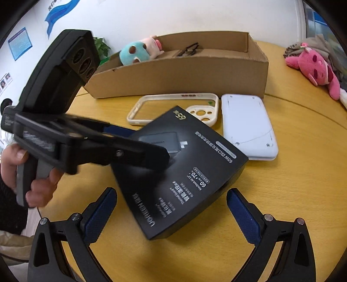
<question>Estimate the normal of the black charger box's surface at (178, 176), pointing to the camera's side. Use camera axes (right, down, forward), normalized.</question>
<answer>(-0.23, -0.57, -0.79)</answer>
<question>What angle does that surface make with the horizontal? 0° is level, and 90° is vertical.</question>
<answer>3 degrees.</answer>
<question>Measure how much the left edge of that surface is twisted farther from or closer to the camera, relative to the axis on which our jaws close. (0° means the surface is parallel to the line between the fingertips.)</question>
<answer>Farther by 14 degrees.</answer>
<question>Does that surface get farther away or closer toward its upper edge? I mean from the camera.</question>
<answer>Farther away.</answer>
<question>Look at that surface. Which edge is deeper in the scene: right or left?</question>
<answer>Left.</answer>
